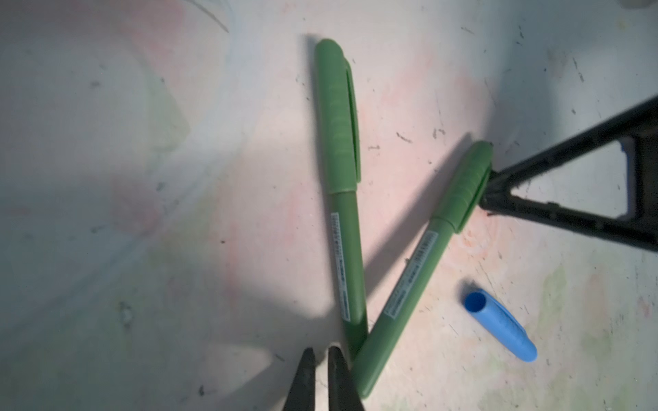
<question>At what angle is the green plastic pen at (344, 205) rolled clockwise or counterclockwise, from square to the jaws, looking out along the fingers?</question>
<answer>Counterclockwise by 6 deg.</answer>
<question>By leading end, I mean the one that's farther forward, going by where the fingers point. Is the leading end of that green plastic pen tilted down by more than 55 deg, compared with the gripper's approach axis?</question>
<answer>Nope.</answer>
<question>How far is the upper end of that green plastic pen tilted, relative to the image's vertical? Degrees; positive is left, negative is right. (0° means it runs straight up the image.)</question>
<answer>5</answer>
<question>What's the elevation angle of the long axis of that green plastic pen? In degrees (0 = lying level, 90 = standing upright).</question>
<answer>0 deg.</answer>
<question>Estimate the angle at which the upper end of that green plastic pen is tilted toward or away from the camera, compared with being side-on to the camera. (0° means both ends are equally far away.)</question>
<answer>Away from the camera by 3 deg.</answer>
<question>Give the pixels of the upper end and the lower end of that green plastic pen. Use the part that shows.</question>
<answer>(330, 38) and (357, 359)</answer>
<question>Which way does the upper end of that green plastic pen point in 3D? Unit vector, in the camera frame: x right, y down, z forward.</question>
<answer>(-0.09, -0.99, 0.05)</answer>
